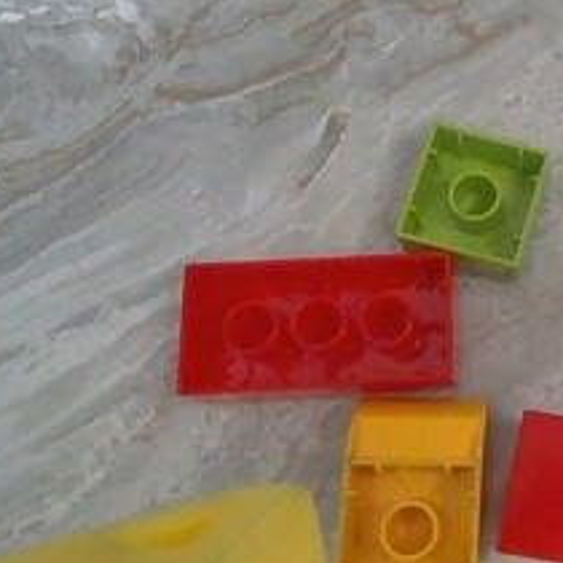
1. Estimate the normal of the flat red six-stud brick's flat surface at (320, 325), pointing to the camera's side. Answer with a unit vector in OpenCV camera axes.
(-0.22, -0.08, -0.97)
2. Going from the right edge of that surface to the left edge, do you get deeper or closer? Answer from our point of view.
Deeper.
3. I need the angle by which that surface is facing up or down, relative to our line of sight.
Up by 2 degrees.
